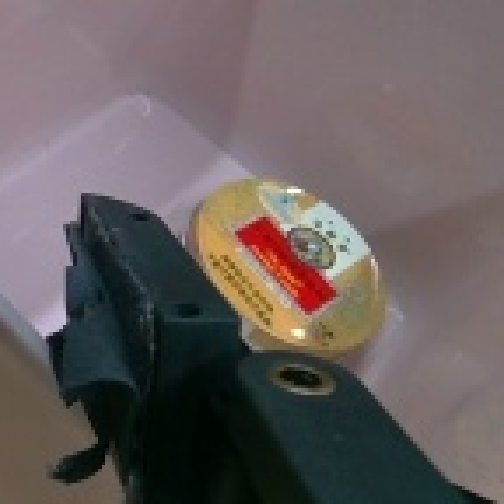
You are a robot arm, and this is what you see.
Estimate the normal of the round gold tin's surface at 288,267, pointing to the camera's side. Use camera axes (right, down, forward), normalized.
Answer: x=0.49, y=-0.53, z=-0.69
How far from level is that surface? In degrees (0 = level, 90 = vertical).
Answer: 1 degree
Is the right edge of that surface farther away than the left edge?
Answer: Yes
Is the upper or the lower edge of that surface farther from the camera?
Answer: Upper
